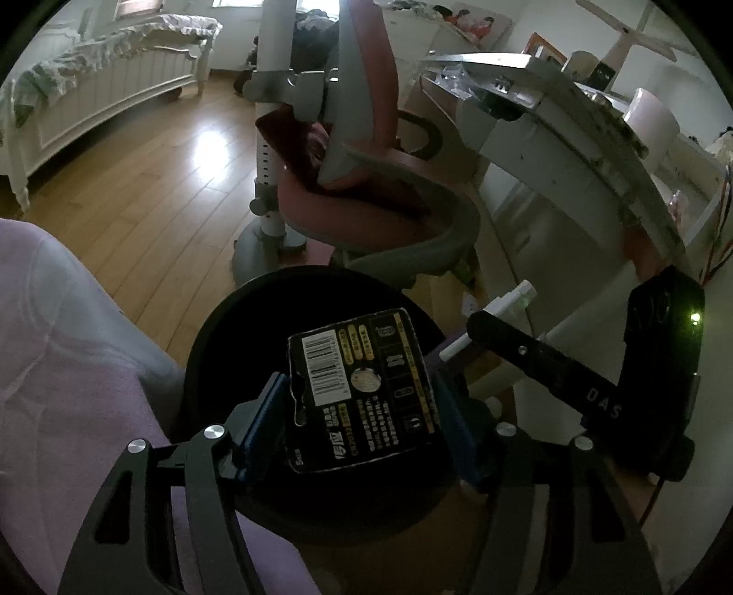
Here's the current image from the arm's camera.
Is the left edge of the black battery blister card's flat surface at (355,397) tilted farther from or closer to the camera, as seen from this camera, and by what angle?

Farther by 3 deg

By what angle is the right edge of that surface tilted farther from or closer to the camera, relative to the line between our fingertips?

Closer by 3 deg

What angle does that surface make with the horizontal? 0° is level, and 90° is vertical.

26 deg

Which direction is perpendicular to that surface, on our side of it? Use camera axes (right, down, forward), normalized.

[-0.01, -0.40, -0.92]

